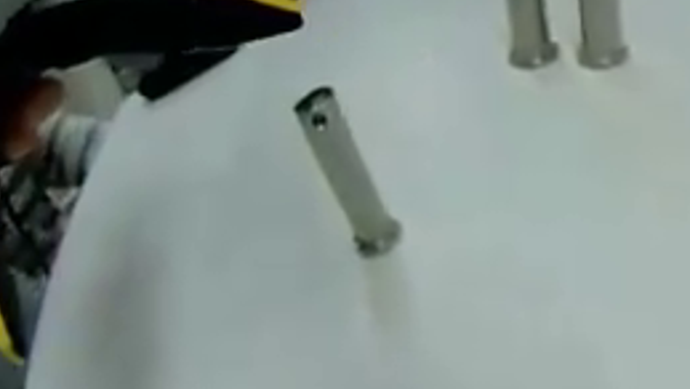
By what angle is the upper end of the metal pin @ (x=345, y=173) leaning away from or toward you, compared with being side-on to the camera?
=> Toward by 32 degrees
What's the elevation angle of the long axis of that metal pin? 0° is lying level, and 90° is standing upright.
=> 89 degrees
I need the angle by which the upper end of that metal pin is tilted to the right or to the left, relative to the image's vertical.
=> Left by 26 degrees
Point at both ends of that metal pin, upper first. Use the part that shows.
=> (x=309, y=94) and (x=386, y=251)
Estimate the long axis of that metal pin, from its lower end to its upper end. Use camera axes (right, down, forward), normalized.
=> x=-0.42, y=-0.73, z=-0.54
